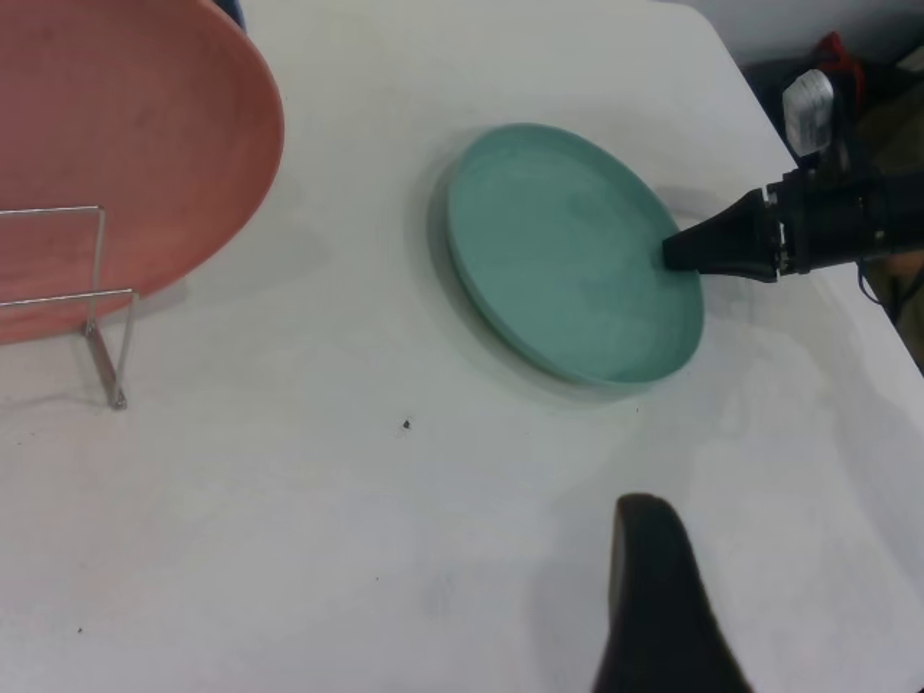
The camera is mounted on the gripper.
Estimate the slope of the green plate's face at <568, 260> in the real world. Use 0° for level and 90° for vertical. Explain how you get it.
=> Normal (right, down, forward): [0.47, -0.44, -0.76]
Up: [0.49, -0.45, -0.75]
Result: 1°
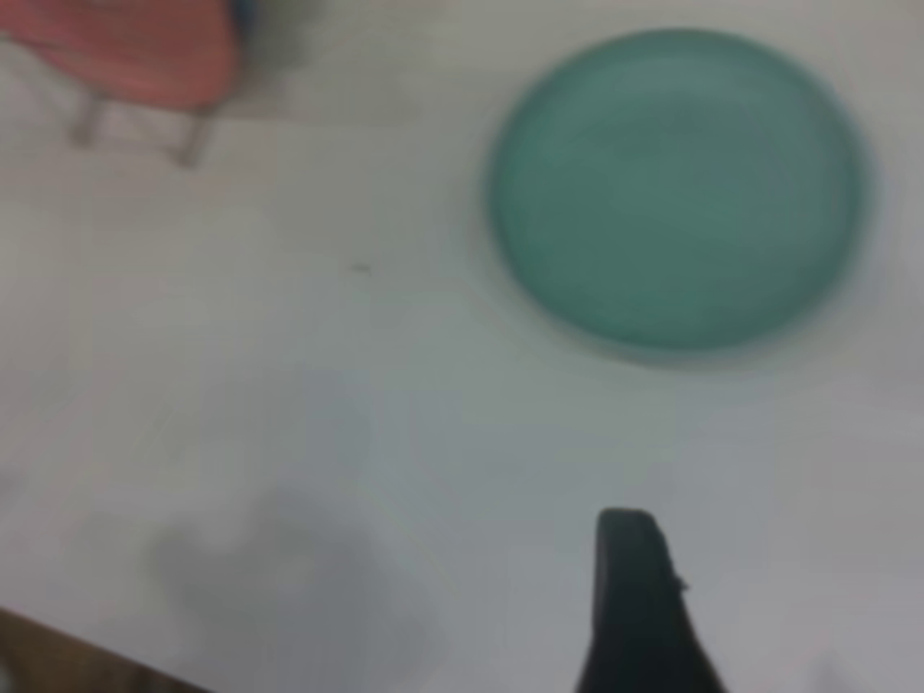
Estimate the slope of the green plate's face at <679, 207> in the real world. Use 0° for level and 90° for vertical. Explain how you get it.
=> Normal (right, down, forward): [-0.19, -0.37, -0.91]
Up: [-0.19, -0.37, -0.91]
Result: 0°
